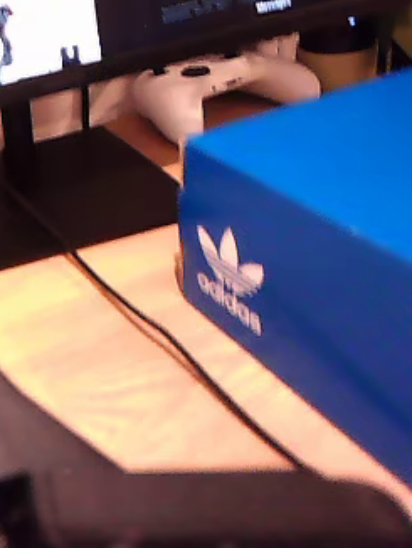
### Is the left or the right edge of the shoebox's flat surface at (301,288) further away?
the left edge

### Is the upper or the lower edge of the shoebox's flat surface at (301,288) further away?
the lower edge

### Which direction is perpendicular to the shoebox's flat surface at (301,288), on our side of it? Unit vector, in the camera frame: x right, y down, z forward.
[-0.82, 0.28, -0.50]

